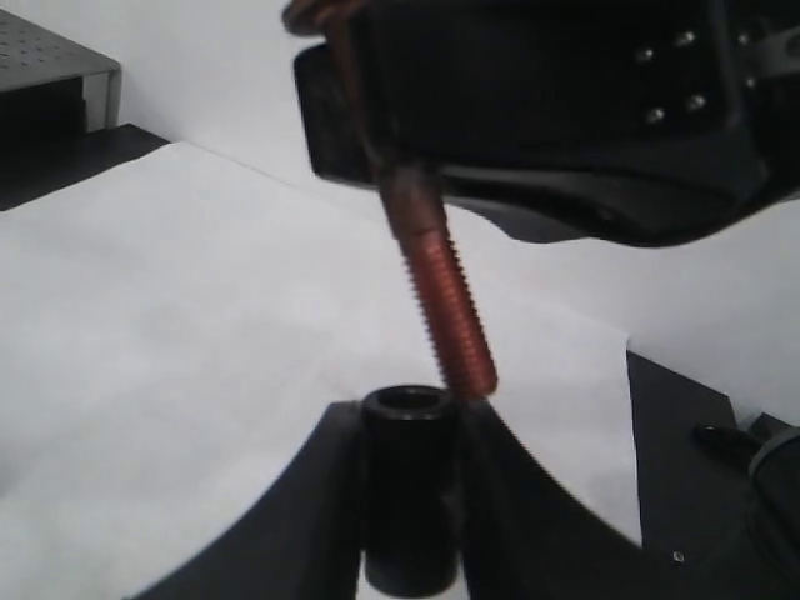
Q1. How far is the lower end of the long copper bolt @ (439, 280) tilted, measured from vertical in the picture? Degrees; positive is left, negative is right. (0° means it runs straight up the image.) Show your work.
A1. Ends: lower (481, 398); upper (399, 165)
Result: -19

